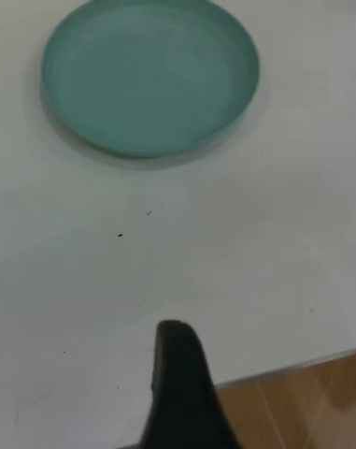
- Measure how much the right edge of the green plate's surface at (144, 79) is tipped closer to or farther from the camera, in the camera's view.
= 5 deg farther
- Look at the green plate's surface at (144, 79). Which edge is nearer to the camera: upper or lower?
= Lower
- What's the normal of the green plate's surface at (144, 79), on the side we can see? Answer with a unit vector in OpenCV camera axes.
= x=0.14, y=-0.43, z=-0.89
